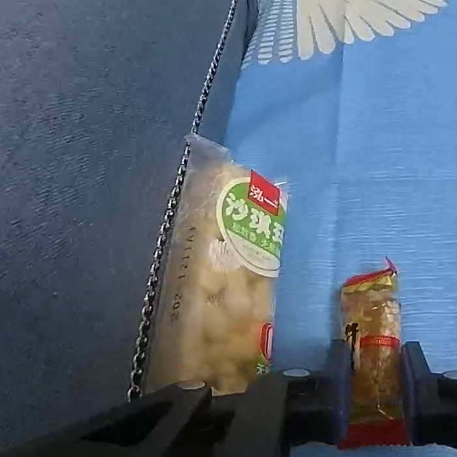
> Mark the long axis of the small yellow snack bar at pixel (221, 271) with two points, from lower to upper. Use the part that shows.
(206, 399) and (243, 144)
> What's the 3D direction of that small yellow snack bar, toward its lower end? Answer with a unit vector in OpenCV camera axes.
(-0.14, 0.85, -0.51)
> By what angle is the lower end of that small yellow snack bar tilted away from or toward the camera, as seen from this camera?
28 deg toward the camera
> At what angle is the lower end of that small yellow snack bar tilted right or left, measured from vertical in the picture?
8 deg left
